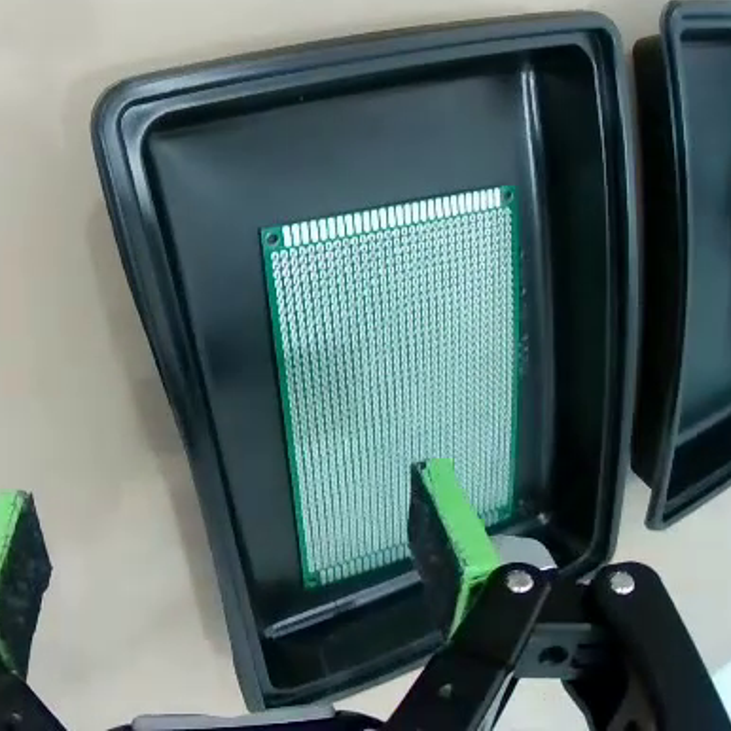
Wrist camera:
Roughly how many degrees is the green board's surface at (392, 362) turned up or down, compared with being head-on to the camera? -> 23° down
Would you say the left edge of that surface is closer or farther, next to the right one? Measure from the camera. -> Closer
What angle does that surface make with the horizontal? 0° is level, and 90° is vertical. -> 0°
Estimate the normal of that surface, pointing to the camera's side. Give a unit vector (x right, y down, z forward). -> [0.43, 0.36, -0.83]
